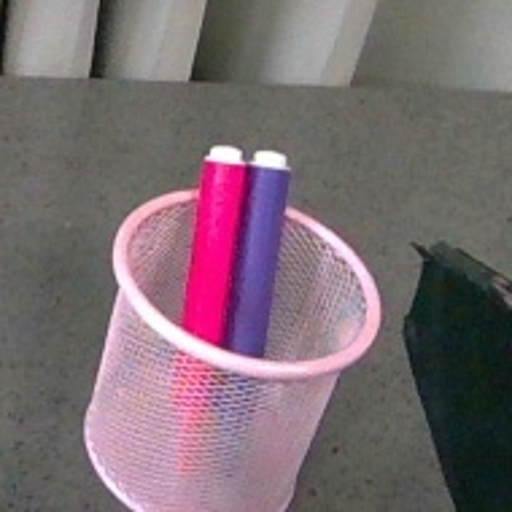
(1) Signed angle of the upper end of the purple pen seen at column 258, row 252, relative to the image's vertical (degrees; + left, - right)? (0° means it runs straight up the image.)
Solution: -8
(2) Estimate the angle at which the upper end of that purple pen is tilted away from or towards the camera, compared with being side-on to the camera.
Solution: towards by 8 degrees
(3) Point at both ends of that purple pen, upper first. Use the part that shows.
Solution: column 272, row 151 and column 244, row 354
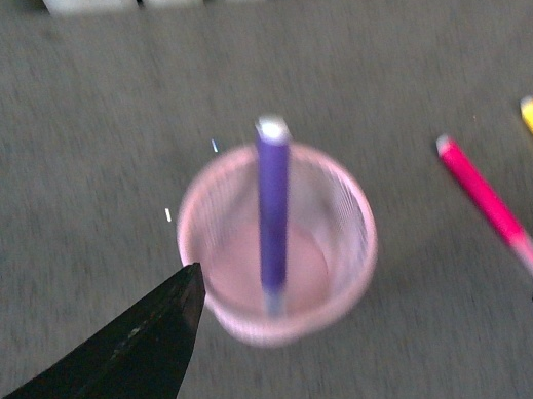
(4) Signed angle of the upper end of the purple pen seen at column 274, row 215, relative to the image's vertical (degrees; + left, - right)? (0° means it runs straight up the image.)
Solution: -1
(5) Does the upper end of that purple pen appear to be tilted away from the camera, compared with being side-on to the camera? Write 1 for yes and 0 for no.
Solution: 0
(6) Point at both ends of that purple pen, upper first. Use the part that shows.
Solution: column 276, row 116 and column 272, row 316
